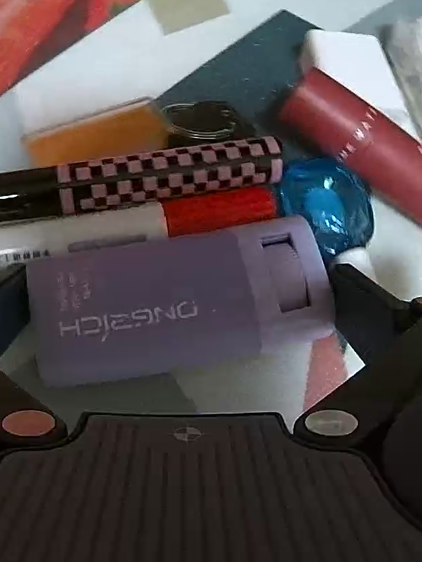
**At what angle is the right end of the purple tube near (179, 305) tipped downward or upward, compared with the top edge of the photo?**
Up by 11°.

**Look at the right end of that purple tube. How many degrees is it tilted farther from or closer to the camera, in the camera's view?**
Farther by 4°.

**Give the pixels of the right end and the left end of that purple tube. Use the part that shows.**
(326, 271) and (31, 331)

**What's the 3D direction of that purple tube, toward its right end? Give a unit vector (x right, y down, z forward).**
[0.97, -0.20, 0.13]

